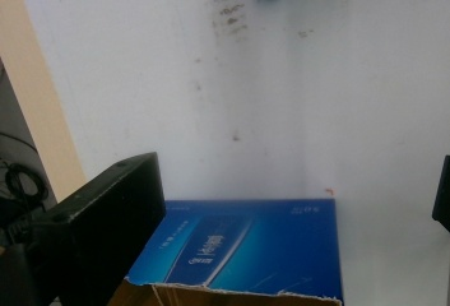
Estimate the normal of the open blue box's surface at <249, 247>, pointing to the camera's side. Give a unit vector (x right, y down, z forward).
(-0.13, -0.96, -0.25)

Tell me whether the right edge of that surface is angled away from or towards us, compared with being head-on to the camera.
towards us

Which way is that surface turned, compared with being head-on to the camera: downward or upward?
upward

